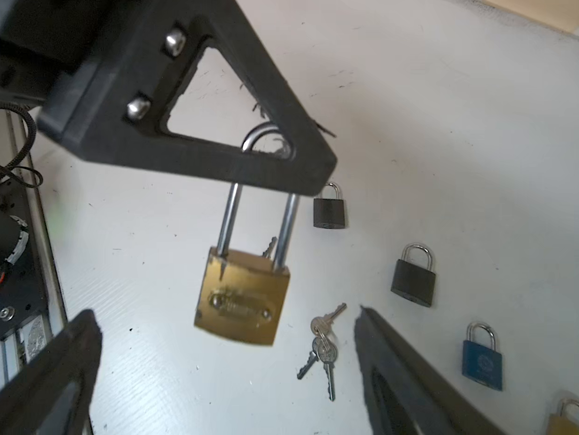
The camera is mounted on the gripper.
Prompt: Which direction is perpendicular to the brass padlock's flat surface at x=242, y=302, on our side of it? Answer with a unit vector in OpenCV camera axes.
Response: (0.24, 0.29, -0.93)

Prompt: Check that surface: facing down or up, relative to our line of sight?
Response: down

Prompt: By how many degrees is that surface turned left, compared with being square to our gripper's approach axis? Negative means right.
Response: -3

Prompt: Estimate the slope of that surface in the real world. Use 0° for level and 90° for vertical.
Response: 44°

